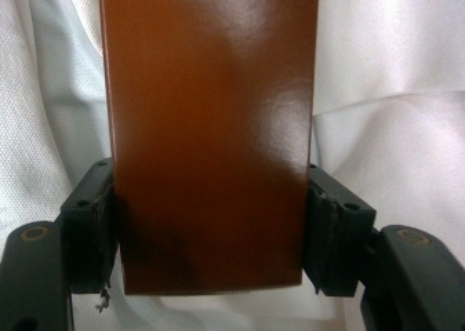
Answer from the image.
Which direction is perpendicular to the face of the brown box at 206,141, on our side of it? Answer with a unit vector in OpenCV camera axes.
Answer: (0.18, 0.21, -0.96)
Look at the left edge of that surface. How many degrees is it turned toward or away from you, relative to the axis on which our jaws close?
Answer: away by 1°
